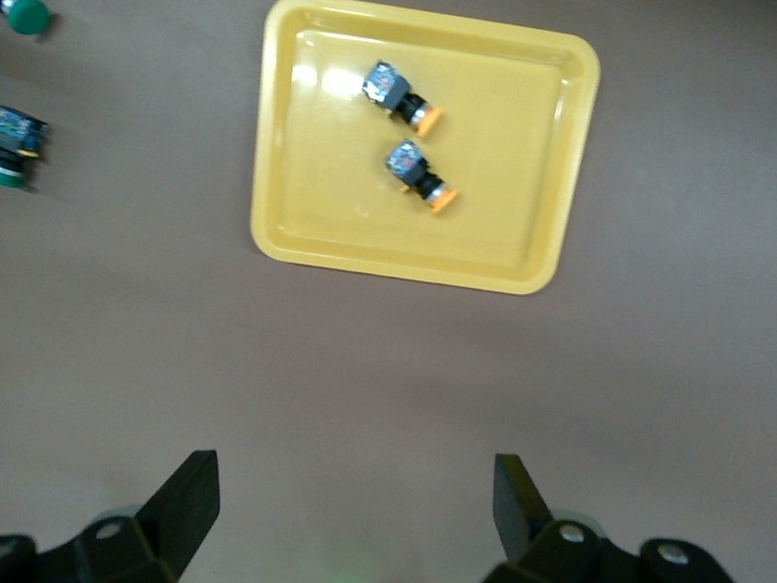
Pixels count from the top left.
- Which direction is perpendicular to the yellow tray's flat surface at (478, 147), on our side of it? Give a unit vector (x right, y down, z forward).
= x=-0.01, y=0.23, z=-0.97
